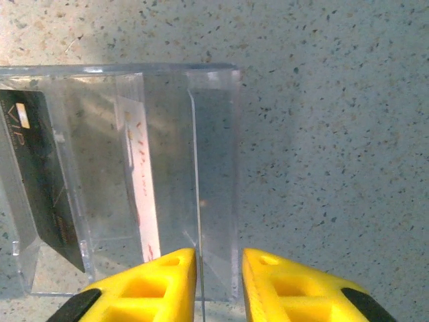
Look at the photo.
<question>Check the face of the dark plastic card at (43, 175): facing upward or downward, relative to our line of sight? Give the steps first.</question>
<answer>Normal (right, down, forward): (-0.56, 0.28, -0.78)
Result: downward</answer>
